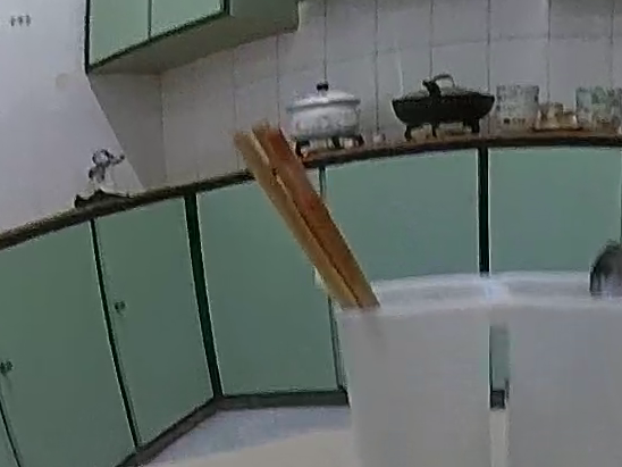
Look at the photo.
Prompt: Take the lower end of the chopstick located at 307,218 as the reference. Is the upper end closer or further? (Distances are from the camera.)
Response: Closer.

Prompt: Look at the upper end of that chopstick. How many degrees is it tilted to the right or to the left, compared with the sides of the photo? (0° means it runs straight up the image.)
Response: 31 degrees left.

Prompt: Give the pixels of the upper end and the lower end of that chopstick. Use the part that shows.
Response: 251,124 and 364,314

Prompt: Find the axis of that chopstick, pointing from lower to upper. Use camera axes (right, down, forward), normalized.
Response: [-0.49, -0.81, -0.32]

